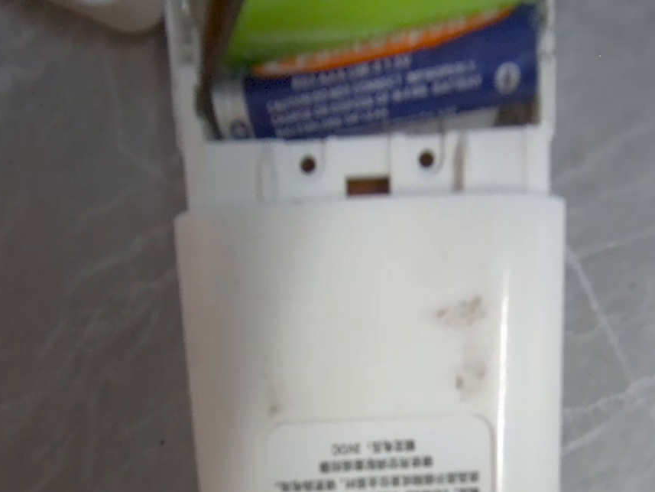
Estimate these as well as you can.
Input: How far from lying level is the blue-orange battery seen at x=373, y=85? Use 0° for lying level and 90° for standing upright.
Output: 7 degrees
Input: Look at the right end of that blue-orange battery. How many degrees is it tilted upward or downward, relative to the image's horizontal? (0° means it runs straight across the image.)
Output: Upward by 11 degrees
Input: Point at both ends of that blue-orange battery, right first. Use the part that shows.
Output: x=538, y=51 and x=215, y=117
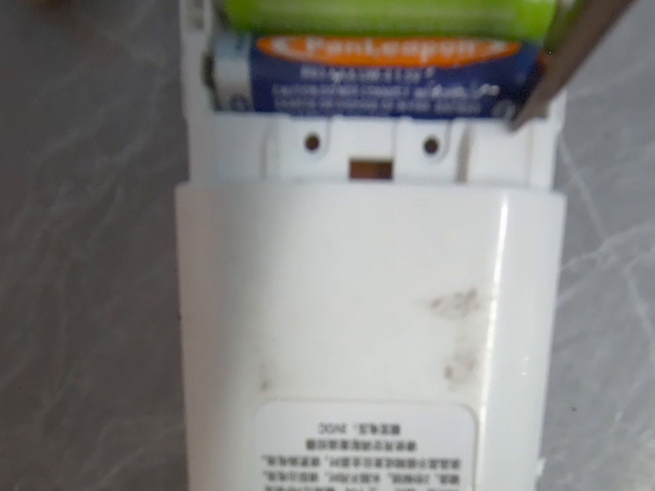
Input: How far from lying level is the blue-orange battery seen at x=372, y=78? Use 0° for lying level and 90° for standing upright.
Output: 7 degrees
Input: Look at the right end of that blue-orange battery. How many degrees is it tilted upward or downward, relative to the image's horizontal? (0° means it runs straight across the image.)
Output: Downward by 2 degrees
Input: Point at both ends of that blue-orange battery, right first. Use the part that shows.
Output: x=533, y=84 and x=212, y=72
